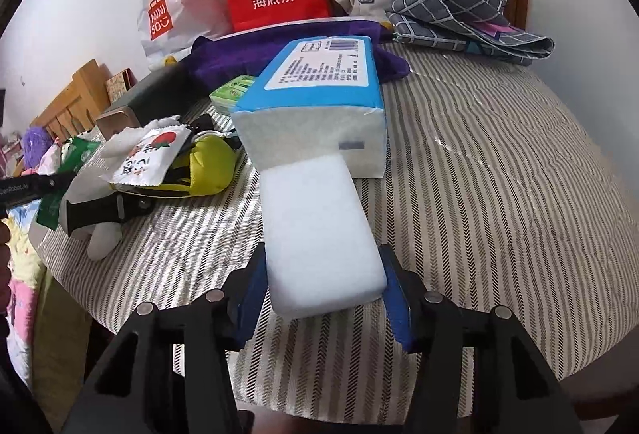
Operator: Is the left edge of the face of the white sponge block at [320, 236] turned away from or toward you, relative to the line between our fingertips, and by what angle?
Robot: 6 degrees away from me
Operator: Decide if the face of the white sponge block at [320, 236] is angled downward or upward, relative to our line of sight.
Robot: Upward
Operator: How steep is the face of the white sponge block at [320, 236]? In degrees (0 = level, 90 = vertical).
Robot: 2 degrees
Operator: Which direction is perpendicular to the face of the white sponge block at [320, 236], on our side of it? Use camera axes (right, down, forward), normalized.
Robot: [-0.12, -0.52, -0.84]
